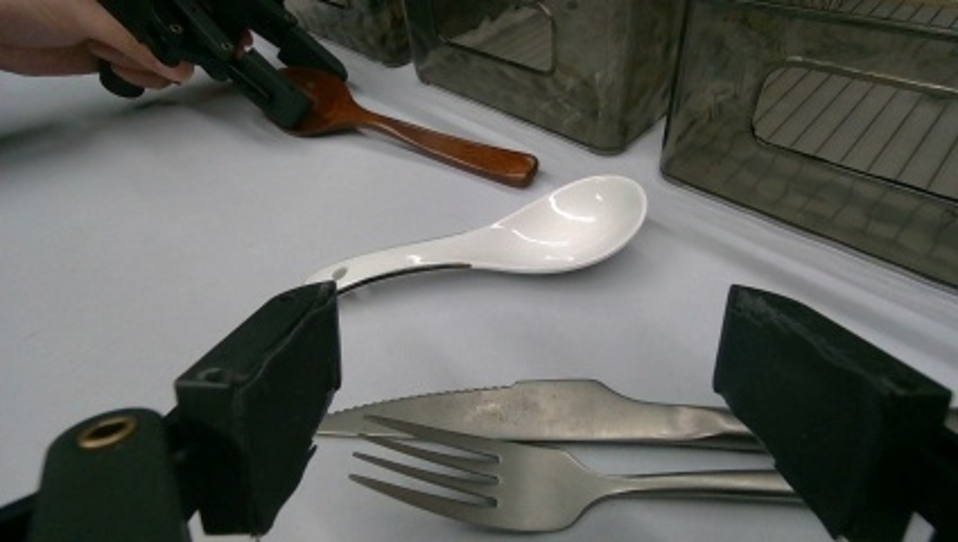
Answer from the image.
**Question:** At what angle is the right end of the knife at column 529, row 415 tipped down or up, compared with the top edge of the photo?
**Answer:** Down by 2°.

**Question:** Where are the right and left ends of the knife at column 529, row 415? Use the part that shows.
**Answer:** column 758, row 423 and column 320, row 406

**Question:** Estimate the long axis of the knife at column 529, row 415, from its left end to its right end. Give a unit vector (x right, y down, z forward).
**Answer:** (0.98, -0.01, -0.18)

